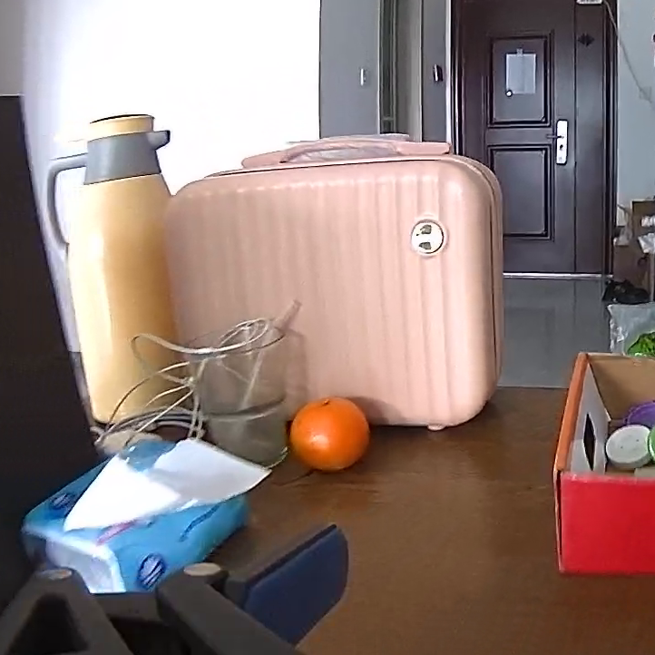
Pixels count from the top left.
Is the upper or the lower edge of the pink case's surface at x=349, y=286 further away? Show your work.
Normal (right, down, forward): (-0.32, 0.30, -0.90)
Result: lower
